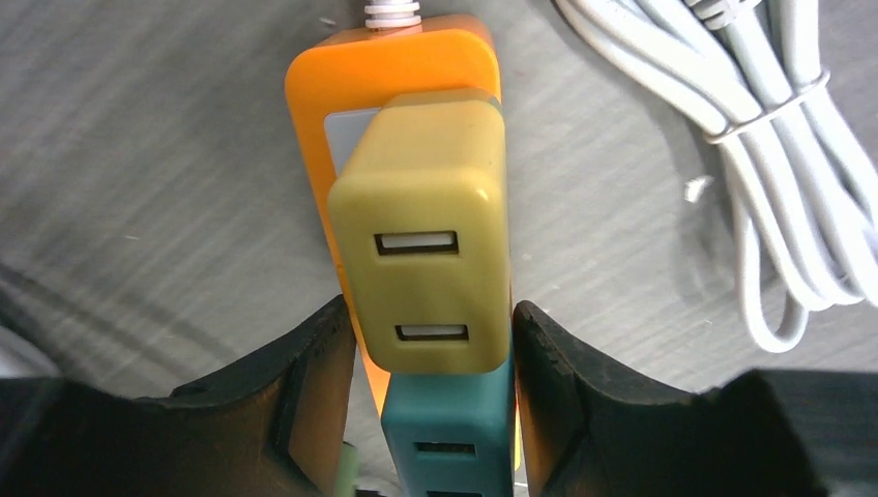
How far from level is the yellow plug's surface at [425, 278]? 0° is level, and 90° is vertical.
9 degrees

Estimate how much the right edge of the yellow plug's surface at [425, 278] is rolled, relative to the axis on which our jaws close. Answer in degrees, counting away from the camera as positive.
-1

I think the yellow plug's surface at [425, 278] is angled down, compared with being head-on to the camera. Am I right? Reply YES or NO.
YES

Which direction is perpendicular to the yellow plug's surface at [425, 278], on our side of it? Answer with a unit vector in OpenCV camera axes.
x=-0.02, y=0.61, z=-0.79

